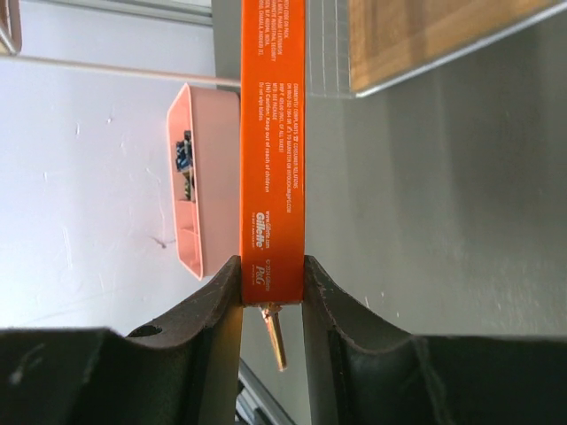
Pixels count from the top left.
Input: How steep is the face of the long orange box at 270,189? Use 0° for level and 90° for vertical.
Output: 68°
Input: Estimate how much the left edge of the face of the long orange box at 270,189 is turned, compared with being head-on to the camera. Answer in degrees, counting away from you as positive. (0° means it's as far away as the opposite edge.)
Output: -2
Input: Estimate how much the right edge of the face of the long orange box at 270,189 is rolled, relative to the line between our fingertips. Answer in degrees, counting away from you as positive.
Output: 3
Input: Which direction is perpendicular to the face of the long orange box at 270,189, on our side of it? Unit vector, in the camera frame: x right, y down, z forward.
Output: (0.07, 0.01, -1.00)
